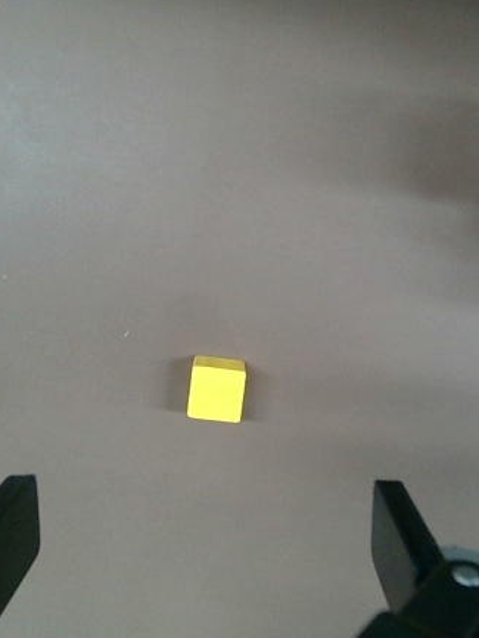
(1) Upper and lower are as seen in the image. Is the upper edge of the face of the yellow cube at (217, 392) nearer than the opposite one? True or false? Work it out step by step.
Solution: Normal (right, down, forward): [0.03, 0.12, -0.99]
Result: True.
